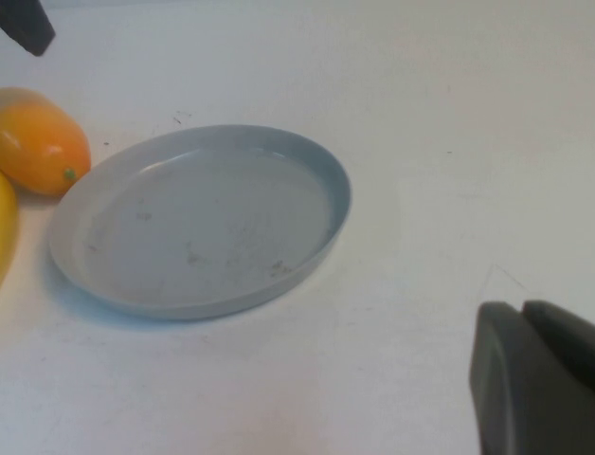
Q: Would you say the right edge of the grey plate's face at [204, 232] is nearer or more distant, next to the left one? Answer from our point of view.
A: Nearer.
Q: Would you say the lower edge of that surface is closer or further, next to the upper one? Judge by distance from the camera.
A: Closer.
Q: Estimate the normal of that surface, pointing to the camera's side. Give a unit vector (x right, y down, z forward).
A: [-0.09, -0.75, -0.65]
